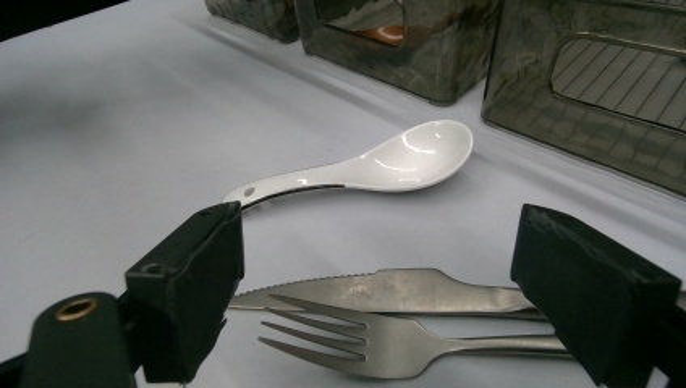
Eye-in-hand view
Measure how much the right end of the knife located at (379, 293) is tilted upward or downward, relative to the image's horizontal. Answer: downward by 2 deg
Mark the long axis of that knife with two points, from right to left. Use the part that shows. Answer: (542, 298) and (230, 288)
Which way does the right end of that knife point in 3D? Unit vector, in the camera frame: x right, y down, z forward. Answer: [0.98, -0.02, -0.18]
